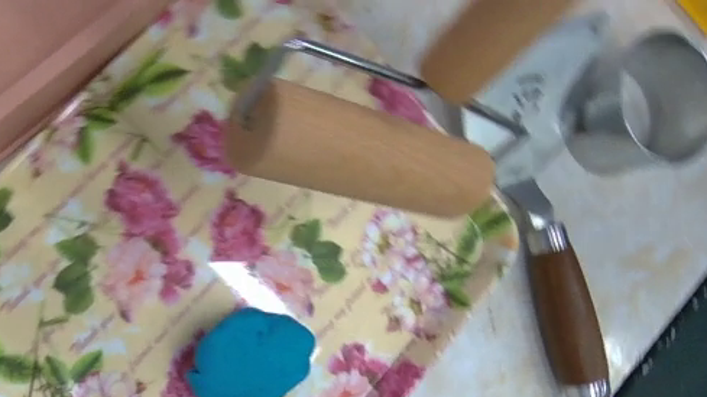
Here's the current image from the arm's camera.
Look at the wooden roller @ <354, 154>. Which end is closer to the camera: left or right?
left
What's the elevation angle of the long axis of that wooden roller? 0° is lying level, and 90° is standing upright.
11 degrees
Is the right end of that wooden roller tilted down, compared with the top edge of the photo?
yes
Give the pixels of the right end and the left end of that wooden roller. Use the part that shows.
<489, 195> and <229, 116>
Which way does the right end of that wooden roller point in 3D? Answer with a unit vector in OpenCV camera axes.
x=0.74, y=0.22, z=0.64
